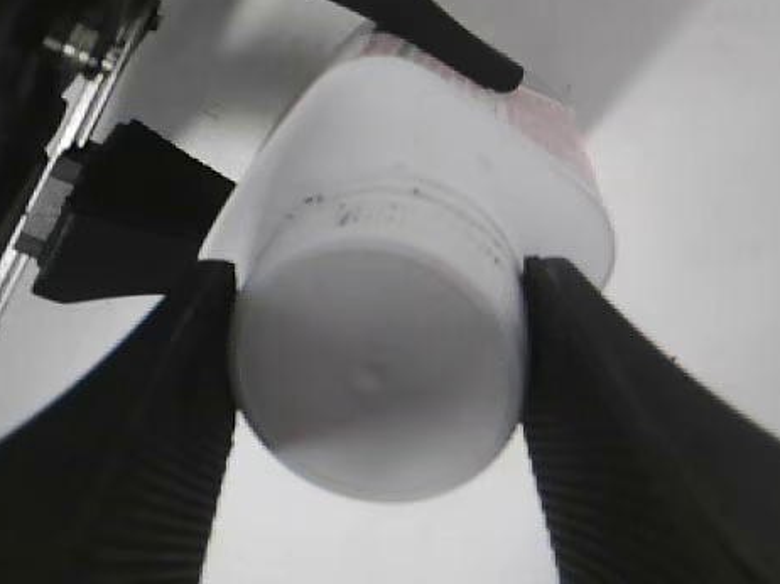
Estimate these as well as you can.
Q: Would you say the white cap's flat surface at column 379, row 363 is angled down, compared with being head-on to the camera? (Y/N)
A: Y
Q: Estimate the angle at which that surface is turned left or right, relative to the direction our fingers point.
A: 6° left
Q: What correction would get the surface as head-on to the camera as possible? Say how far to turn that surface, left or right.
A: turn it 6° right
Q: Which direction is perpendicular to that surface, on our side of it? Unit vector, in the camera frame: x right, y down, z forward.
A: (-0.07, 0.41, -0.91)
